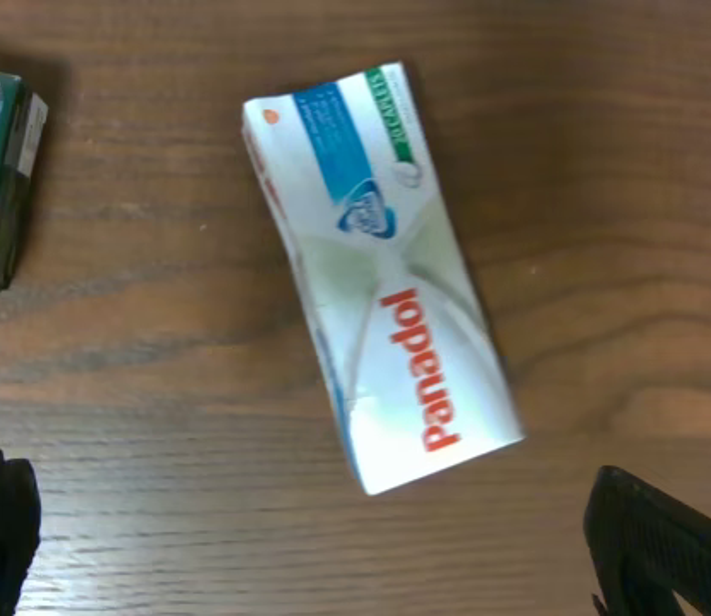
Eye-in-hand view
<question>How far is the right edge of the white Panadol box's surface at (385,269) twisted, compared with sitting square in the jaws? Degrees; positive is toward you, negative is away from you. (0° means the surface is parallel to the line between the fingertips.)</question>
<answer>-6</answer>
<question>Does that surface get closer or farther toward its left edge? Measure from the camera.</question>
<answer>closer</answer>
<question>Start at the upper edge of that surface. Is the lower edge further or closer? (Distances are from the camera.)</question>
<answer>closer</answer>
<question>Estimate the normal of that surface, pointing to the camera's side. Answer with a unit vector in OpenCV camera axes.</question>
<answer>[0.17, -0.10, -0.98]</answer>
